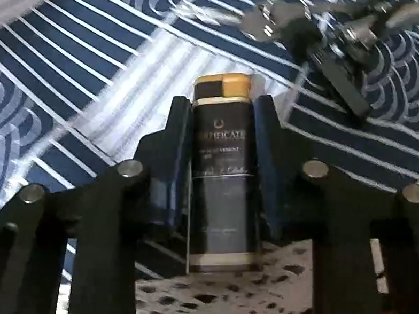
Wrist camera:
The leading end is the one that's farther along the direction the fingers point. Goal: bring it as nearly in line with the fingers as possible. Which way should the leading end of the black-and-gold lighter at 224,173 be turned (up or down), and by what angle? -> turn it 30 degrees down
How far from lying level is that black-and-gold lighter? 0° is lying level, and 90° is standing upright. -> 1 degree
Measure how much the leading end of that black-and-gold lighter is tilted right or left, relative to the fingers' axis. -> 0 degrees
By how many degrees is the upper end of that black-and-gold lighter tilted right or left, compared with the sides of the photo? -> 0 degrees
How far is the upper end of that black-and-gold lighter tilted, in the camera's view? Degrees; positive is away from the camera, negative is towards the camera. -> 20
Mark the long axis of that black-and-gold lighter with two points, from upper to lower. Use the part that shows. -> 224,73 and 224,272
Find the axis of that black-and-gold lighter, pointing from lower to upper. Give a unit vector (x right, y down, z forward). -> (0.02, -0.93, 0.37)
